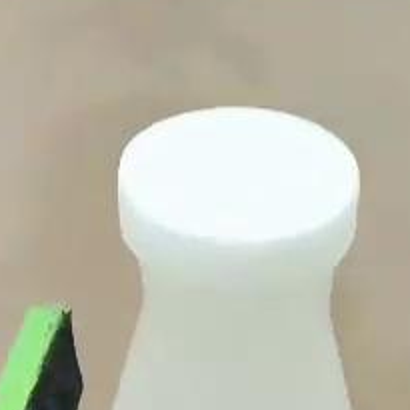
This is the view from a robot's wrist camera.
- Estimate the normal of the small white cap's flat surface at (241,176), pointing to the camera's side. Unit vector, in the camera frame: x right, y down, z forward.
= (-0.01, -0.79, -0.61)
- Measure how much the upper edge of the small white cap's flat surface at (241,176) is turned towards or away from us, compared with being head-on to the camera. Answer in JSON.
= {"direction": "away", "degrees": 54}
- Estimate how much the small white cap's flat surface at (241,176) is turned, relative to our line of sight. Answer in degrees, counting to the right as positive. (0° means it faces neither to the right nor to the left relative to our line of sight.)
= 2
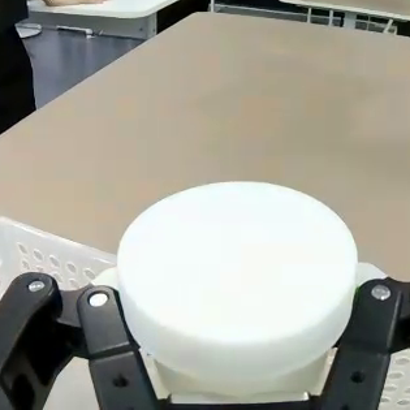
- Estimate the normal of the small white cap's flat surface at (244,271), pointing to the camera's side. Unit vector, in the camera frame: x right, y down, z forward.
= (-0.07, -0.79, -0.61)
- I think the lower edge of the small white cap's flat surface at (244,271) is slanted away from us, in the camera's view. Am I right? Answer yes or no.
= No.
